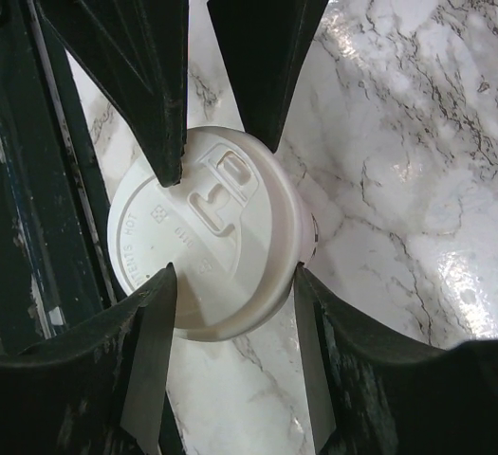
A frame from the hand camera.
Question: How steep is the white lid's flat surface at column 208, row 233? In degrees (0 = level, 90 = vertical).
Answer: 1°

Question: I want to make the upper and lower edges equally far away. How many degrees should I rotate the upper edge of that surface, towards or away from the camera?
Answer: turn it towards the camera by 2°

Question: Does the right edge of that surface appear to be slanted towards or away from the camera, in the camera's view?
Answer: towards

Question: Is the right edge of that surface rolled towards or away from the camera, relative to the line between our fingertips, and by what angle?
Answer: towards by 21°

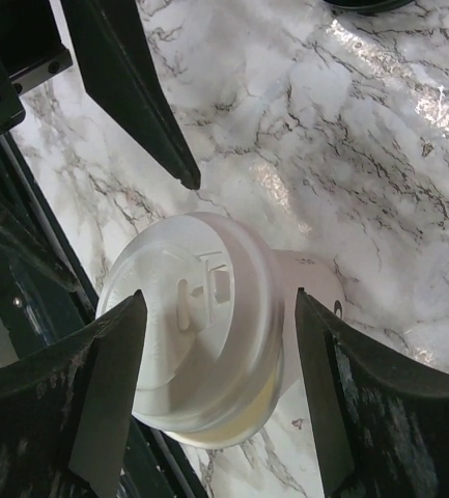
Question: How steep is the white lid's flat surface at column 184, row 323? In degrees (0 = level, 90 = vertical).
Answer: 15°

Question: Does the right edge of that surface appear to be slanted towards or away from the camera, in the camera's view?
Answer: towards

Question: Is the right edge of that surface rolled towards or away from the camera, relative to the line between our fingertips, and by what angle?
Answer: towards by 35°

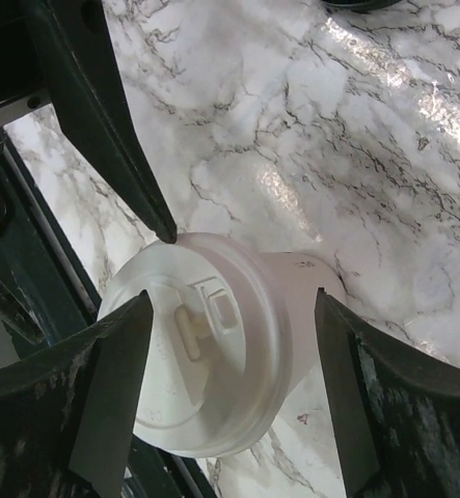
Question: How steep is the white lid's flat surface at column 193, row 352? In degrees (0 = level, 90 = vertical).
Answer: 8°

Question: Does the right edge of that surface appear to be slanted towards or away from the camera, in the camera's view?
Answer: towards

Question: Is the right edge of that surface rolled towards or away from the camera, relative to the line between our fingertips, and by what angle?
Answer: towards by 31°

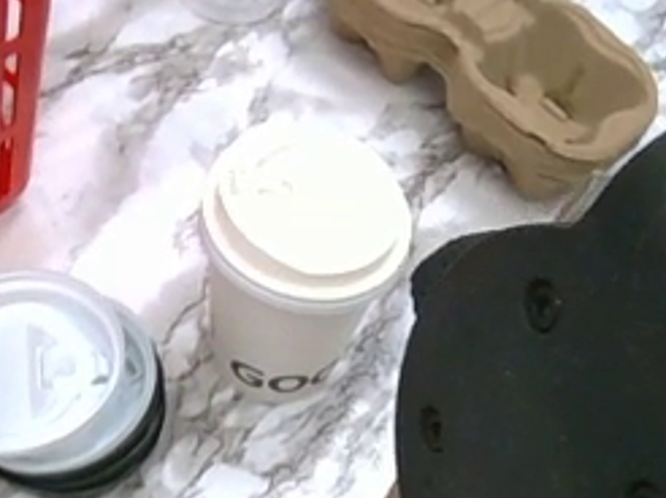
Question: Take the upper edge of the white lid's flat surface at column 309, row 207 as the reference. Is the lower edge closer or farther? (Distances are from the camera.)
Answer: closer

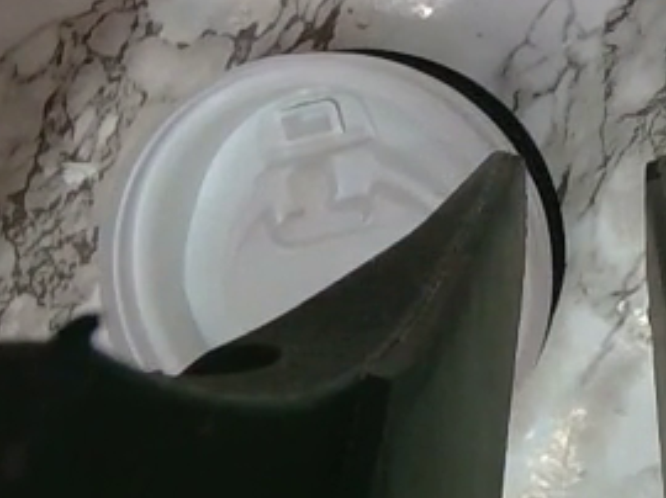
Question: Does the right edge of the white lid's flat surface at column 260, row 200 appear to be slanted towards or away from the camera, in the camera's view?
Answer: towards

